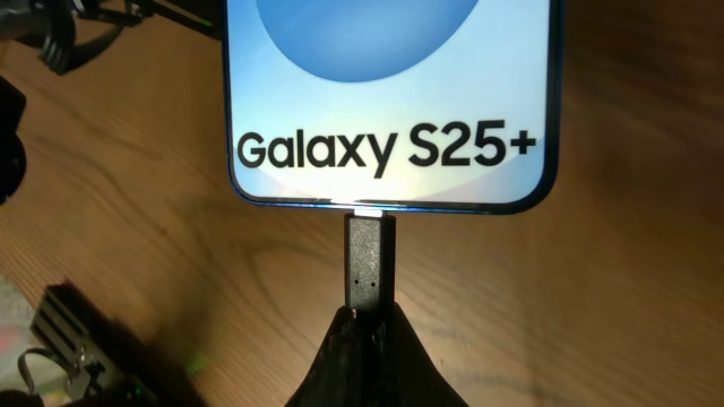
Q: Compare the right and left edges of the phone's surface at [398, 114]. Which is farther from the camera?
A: Left.
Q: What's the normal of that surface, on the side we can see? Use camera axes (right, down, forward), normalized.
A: [-0.29, 0.13, -0.95]
